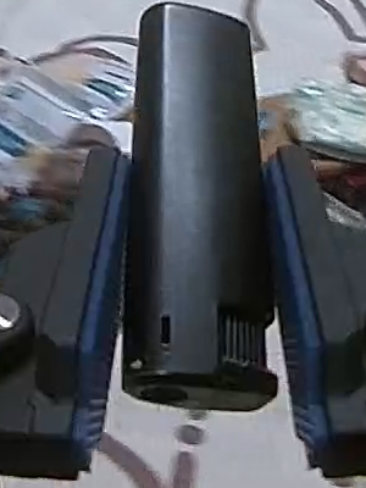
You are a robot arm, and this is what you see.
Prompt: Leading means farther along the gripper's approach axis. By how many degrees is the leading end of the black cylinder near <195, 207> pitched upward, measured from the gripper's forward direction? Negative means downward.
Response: 25

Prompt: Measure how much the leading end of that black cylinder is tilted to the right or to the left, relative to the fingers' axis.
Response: 1 degree to the right

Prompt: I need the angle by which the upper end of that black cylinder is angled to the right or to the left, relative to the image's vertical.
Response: 1 degree to the right

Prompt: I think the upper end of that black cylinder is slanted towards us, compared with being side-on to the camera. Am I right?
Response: No

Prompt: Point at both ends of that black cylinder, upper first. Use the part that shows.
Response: <199, 4> and <192, 409>

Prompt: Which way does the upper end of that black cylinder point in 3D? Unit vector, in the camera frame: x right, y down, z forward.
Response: x=0.02, y=-0.87, z=0.49

